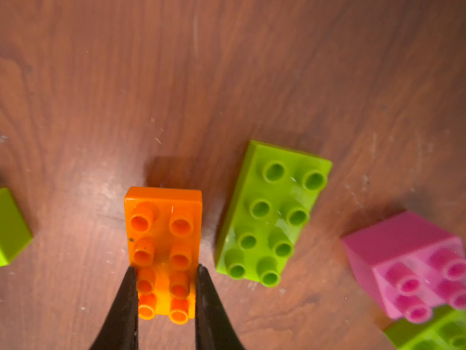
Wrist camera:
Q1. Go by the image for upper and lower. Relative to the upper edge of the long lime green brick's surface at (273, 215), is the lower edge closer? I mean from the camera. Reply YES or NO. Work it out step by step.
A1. Normal (right, down, forward): [0.15, 0.35, -0.92]
Result: NO

